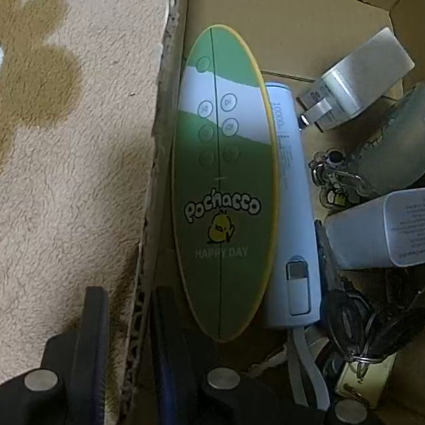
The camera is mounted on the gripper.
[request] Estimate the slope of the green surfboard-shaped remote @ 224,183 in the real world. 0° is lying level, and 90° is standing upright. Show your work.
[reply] Ends: lower 221,341; upper 216,25
Axis, upper to lower (right, down, forward): x=0.00, y=0.99, z=-0.16
Up: x=0.12, y=-0.19, z=-0.97
Result: 2°
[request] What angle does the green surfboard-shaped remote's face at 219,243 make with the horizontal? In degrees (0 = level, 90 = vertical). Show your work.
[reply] Normal (right, down, forward): x=-0.23, y=-0.05, z=-0.97
Up: x=0.12, y=-0.19, z=-0.97
Result: 21°
